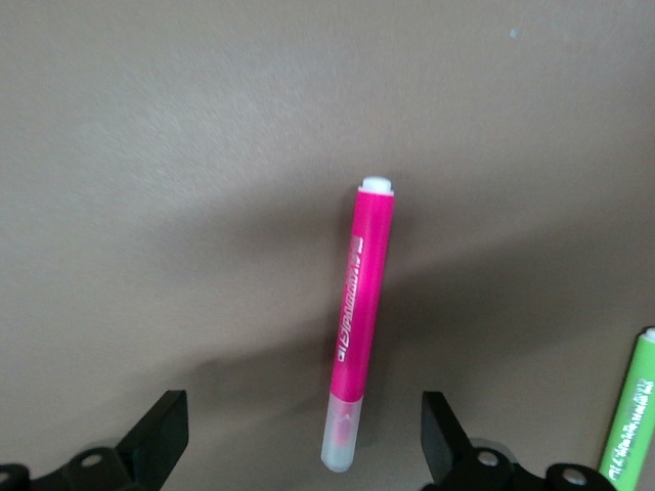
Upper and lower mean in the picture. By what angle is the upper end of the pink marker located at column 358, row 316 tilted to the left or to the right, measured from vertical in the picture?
8° to the right

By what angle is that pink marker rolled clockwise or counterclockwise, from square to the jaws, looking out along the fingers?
8° clockwise

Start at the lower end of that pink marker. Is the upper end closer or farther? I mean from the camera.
Closer

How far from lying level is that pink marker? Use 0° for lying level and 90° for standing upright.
2°

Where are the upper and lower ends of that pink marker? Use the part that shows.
column 378, row 176 and column 335, row 472

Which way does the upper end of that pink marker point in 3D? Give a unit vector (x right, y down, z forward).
(0.12, -0.97, -0.21)

